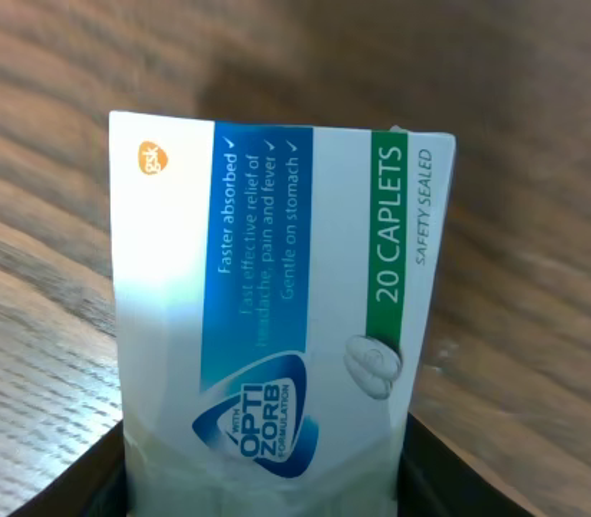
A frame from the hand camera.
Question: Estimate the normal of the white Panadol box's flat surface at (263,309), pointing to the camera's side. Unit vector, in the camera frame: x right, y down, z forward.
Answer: (0.06, 0.06, -1.00)

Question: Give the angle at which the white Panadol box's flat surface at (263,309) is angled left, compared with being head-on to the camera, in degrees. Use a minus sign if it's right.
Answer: 0

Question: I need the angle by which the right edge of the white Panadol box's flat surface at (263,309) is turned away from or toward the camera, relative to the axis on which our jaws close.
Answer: toward the camera by 1 degree

